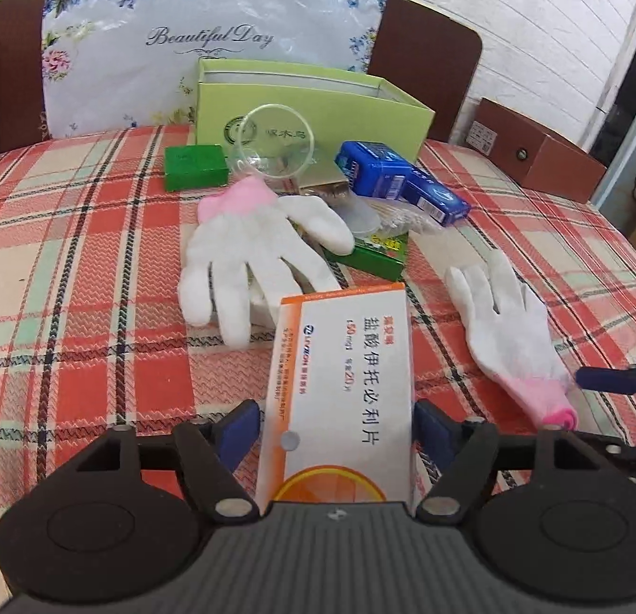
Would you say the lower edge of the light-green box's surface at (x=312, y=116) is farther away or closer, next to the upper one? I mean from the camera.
farther away

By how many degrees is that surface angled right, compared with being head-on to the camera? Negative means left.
16

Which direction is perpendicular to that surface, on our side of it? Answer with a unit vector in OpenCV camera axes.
(0.27, 0.77, -0.58)

